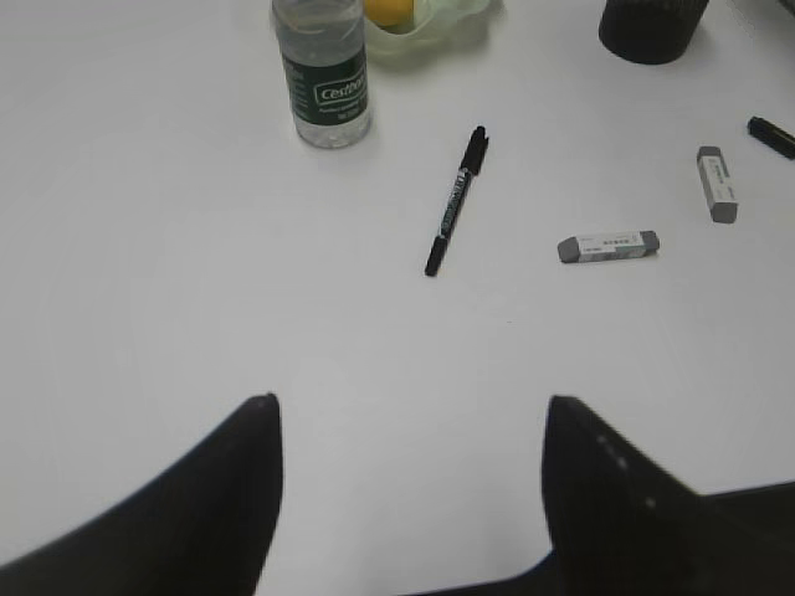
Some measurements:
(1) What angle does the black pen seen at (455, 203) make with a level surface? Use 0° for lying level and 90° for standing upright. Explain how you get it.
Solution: Ends: lower (428, 276); upper (484, 127)
Axis, upper to lower (right, down, forward): (-0.32, 0.81, -0.49)
Up: (0.01, -0.52, -0.85)
Result: 0 degrees
